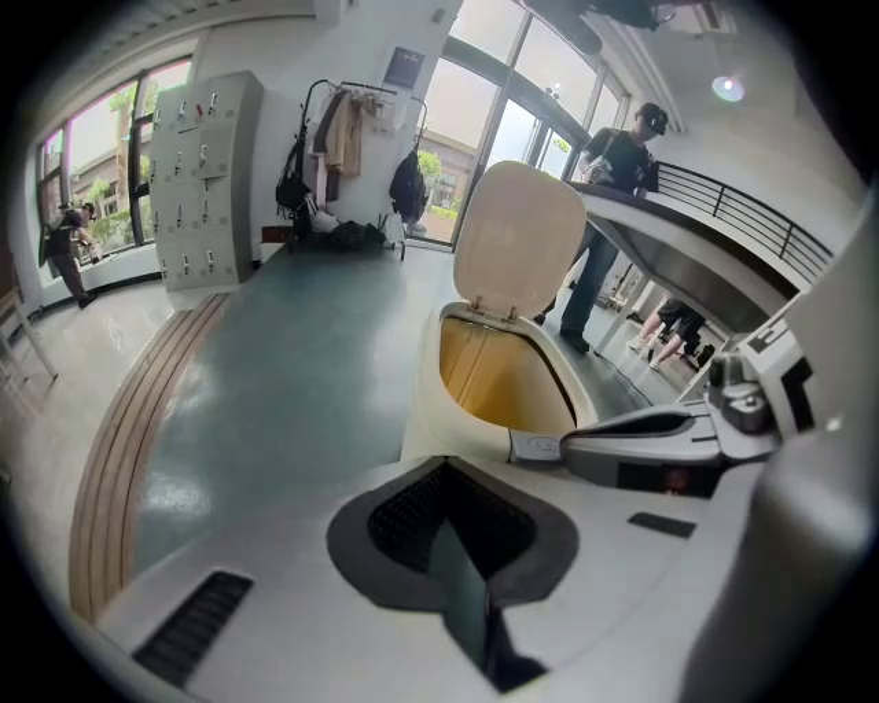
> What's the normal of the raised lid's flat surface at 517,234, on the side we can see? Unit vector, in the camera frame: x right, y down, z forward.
x=-0.05, y=0.58, z=-0.82
